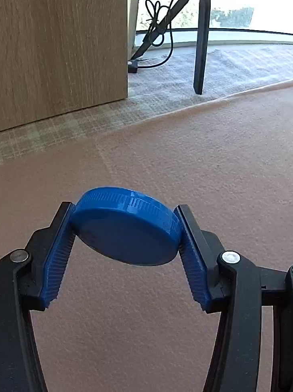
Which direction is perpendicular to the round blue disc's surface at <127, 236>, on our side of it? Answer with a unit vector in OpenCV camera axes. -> (-0.18, 0.75, -0.63)
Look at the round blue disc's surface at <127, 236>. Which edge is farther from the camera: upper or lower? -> Lower.
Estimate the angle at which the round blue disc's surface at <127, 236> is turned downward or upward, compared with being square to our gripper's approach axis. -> Down by 23 degrees.
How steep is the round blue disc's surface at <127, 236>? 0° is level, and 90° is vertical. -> 84 degrees.
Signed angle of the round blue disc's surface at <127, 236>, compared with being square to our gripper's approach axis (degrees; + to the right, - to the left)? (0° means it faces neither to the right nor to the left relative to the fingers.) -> -15
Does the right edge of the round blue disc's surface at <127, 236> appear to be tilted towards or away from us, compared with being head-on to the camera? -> Towards.
